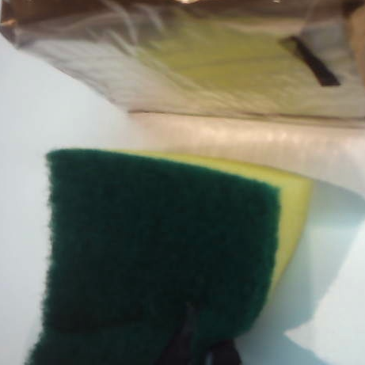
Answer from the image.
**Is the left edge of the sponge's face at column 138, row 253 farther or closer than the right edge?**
Farther.

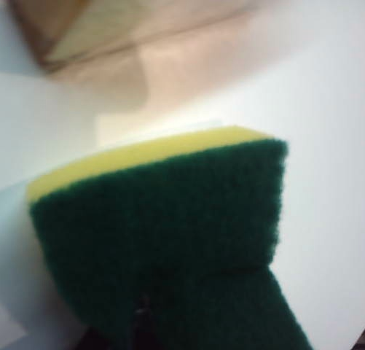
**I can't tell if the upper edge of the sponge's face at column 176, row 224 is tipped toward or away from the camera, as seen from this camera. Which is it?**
Toward the camera.

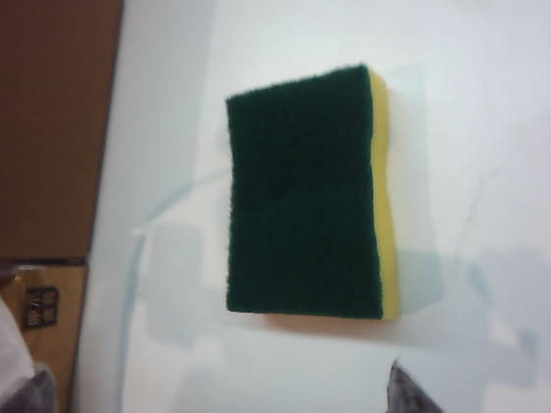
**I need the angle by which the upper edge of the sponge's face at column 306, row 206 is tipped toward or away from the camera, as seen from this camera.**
7 deg away from the camera.

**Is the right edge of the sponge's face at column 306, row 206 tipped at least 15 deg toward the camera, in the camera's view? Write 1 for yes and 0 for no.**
1

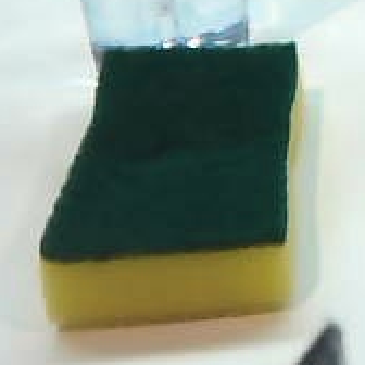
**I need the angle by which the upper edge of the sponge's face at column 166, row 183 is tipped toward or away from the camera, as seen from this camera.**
50 deg away from the camera.

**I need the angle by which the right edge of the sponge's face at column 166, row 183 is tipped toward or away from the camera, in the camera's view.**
10 deg toward the camera.

